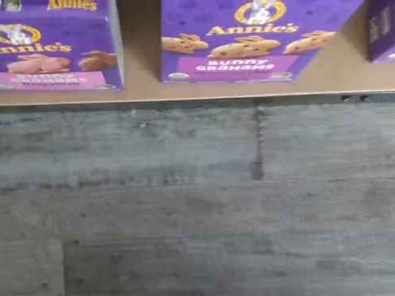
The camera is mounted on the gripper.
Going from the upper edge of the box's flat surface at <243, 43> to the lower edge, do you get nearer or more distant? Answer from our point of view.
More distant.
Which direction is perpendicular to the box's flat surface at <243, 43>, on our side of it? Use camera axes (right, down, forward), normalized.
(0.02, 0.99, -0.16)
